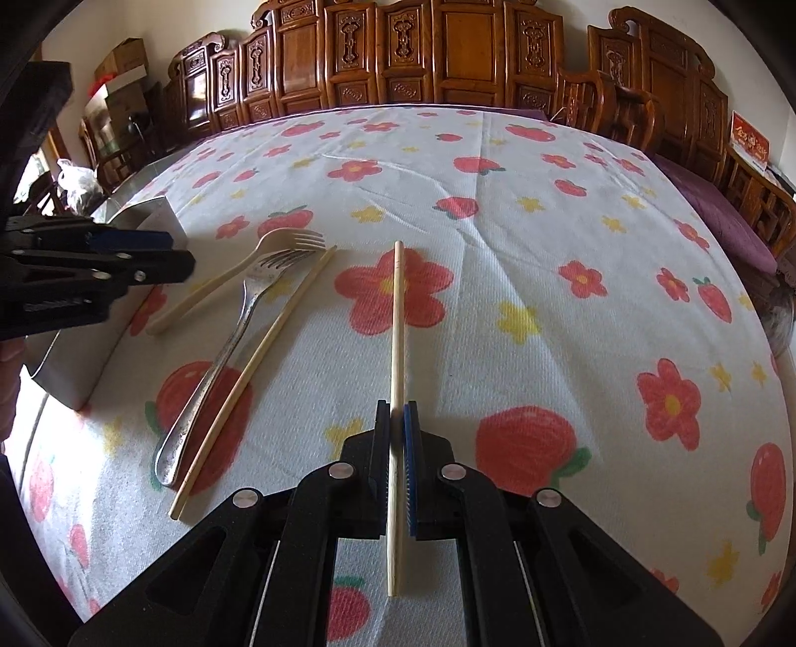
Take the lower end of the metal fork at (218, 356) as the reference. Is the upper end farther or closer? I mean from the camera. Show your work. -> Ends: upper (293, 237); lower (163, 485)
Axis, lower to upper (right, down, forward): x=0.27, y=-0.80, z=0.53
Result: Farther
